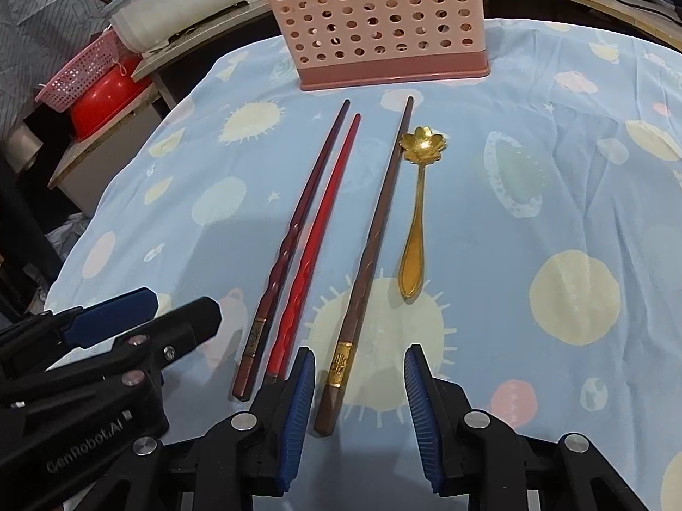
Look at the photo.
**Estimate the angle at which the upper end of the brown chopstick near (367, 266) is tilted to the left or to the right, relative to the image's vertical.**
to the right by 15°

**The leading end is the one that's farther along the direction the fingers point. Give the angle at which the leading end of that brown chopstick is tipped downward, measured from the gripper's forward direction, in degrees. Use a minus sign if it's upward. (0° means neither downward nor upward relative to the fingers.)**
-45

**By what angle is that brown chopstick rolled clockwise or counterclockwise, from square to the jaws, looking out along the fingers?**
clockwise by 18°

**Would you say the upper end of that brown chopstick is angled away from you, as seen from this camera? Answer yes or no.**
yes

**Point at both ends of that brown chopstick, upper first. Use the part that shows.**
(410, 97) and (322, 435)

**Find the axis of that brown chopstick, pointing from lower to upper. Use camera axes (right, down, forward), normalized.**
x=0.25, y=-0.81, z=0.53

